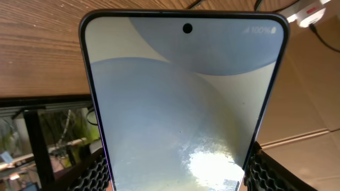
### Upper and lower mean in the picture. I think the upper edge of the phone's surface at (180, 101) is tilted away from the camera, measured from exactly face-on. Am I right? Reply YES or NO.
NO

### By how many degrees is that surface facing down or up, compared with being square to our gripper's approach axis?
1° down.

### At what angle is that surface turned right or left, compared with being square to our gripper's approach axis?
1° right.

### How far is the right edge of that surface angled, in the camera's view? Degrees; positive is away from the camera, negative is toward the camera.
4

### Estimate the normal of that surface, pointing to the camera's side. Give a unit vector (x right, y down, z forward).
(0.01, 0.45, -0.89)

